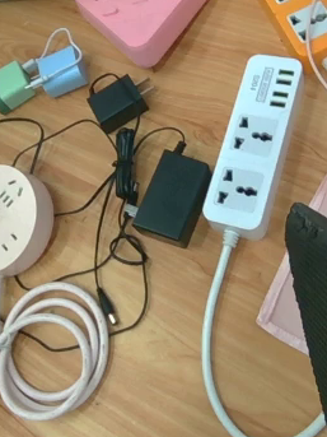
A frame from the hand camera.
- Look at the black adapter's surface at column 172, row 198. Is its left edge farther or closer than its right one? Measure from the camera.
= Farther.
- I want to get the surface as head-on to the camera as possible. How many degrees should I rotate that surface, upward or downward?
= Turn it 19° downward.
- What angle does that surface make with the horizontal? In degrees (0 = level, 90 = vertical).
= 3°.
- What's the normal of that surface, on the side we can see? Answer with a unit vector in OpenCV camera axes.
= (-0.22, -0.29, -0.93)
